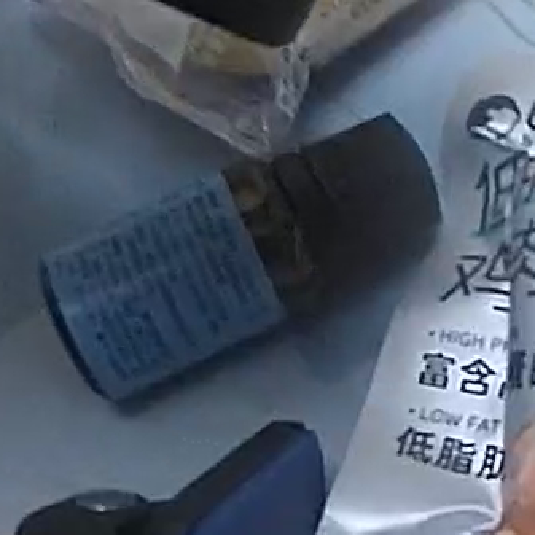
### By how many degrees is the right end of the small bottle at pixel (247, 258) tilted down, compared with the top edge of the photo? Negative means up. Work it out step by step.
Ends: right (432, 172); left (64, 344)
Result: -25

